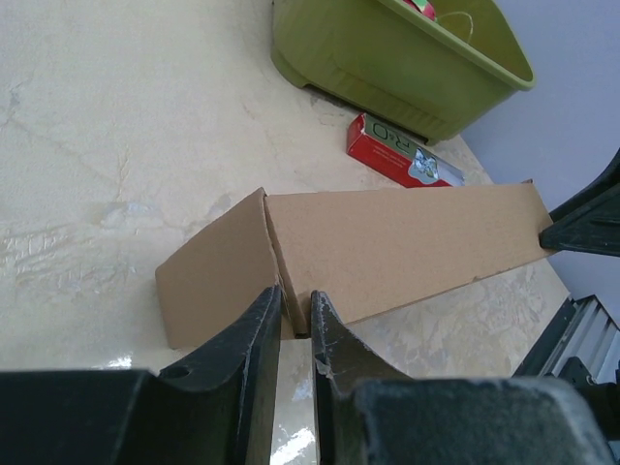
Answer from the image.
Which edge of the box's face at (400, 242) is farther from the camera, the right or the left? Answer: Right
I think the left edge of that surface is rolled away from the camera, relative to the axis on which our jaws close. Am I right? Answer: No
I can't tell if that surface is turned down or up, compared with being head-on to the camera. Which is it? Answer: Up
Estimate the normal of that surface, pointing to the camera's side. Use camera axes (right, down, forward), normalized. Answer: [0.52, -0.37, -0.77]
